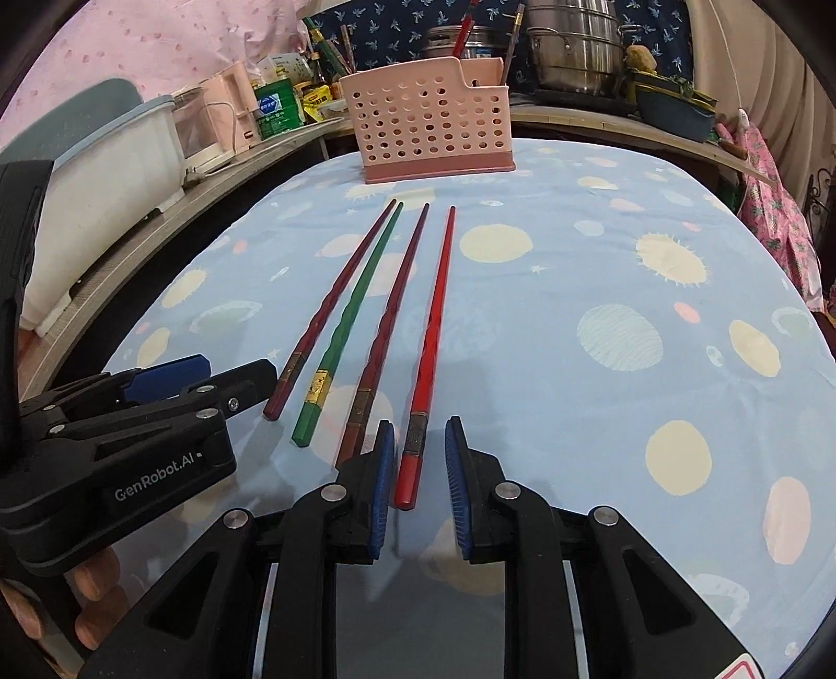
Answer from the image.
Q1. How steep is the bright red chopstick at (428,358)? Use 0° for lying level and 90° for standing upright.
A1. 1 degree

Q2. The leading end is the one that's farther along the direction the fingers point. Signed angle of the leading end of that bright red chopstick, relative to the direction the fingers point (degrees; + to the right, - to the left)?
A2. 10

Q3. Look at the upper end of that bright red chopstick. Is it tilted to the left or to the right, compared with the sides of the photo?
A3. right

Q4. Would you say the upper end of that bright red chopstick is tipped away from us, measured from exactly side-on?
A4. yes

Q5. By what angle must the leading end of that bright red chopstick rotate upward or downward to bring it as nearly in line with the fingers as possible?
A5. turn it down by 35 degrees

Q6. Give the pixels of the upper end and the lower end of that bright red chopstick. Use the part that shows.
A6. (453,206) and (402,510)

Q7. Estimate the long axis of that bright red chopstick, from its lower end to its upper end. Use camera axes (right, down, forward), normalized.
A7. (0.15, -0.73, 0.67)

